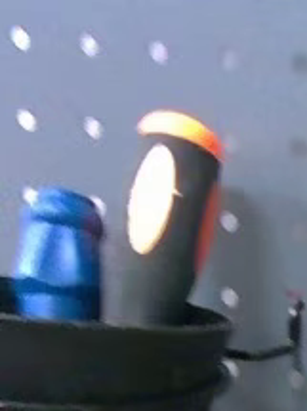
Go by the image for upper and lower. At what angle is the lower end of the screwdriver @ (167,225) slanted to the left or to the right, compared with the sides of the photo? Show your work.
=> Ends: lower (150,331); upper (185,114)
Result: 9° left
